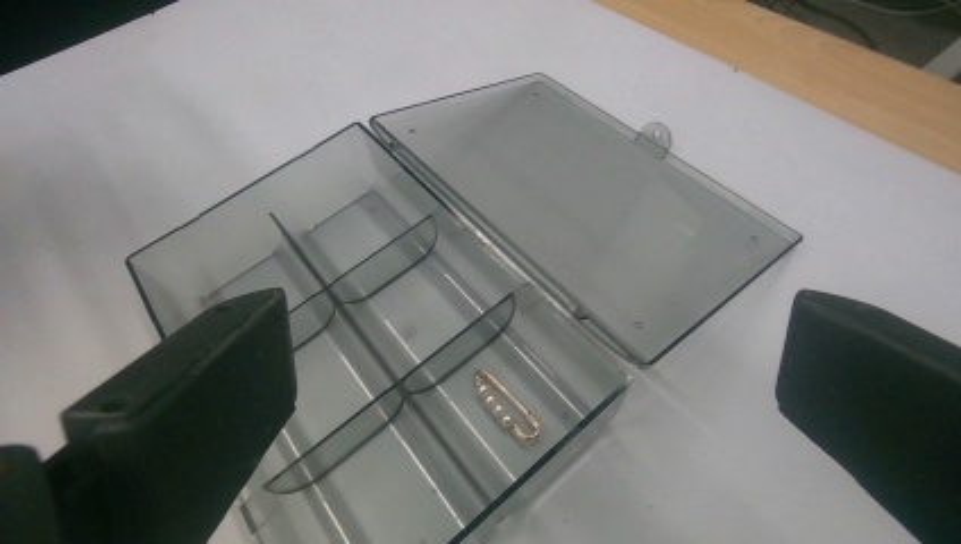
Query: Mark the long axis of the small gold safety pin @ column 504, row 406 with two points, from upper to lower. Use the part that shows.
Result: column 475, row 374 and column 535, row 439
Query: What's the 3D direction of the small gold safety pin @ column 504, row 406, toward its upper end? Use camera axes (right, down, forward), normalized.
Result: (-0.65, -0.60, 0.46)
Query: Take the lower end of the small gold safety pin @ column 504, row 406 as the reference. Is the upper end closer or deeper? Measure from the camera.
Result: deeper
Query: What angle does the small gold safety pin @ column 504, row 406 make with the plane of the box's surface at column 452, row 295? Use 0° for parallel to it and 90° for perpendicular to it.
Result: 0°
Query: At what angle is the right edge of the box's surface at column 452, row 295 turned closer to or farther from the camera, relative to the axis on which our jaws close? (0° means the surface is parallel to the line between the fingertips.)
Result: closer to the camera by 6°
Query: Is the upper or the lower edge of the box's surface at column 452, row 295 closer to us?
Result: the lower edge
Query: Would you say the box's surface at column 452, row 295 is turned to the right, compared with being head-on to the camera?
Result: no
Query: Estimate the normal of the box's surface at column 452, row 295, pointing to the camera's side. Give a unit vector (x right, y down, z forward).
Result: (-0.09, -0.53, -0.84)
